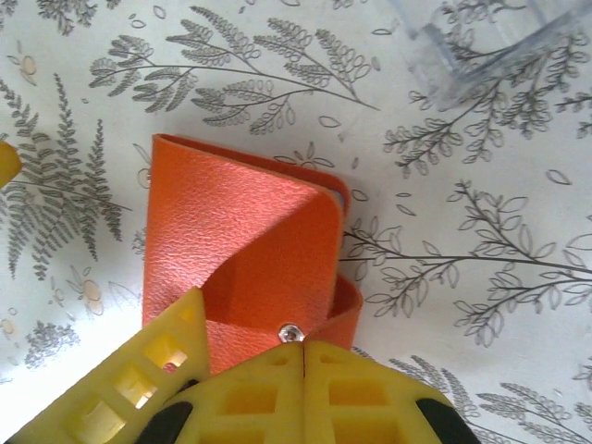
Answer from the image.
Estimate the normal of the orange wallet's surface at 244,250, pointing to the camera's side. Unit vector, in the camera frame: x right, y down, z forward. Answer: x=-0.44, y=0.23, z=-0.87
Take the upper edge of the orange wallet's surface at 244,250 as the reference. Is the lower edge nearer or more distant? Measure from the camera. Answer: More distant.
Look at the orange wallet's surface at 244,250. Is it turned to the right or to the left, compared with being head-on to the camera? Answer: Left.
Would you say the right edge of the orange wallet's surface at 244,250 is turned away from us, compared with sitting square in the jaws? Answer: No.
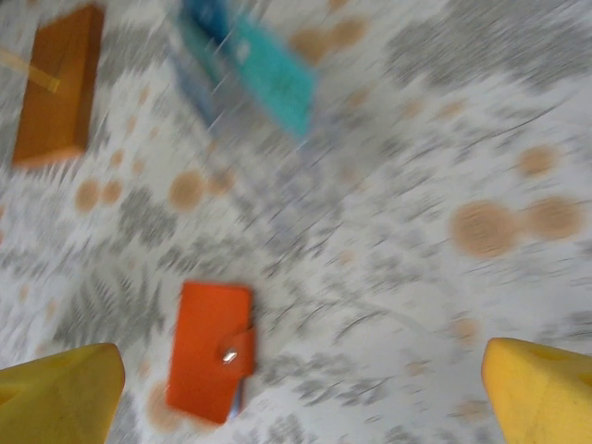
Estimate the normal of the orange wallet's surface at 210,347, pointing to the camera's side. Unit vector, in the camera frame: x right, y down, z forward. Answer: x=-0.42, y=-0.27, z=-0.86
